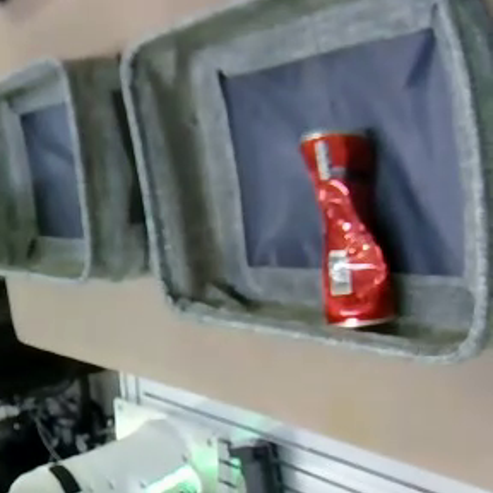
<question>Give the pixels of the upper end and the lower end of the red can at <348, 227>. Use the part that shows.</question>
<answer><330, 129> and <360, 326></answer>
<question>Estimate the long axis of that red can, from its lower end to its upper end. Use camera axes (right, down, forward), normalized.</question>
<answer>(-0.15, -0.99, -0.02)</answer>
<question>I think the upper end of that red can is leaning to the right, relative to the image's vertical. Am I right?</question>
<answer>No.</answer>
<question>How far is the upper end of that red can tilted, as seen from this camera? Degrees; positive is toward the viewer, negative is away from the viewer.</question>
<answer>1</answer>
